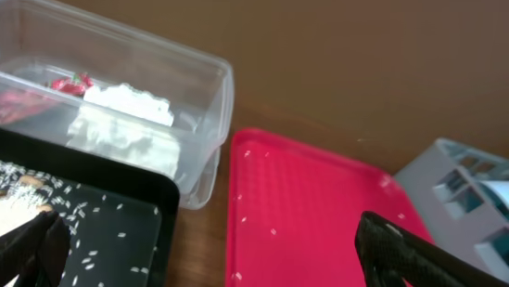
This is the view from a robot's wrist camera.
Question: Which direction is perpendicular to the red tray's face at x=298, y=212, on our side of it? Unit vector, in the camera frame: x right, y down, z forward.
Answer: (0.39, -0.72, -0.58)

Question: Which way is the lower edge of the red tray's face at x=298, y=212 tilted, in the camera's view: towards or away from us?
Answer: Towards.

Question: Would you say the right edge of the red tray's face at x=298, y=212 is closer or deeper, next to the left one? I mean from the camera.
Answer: Deeper.

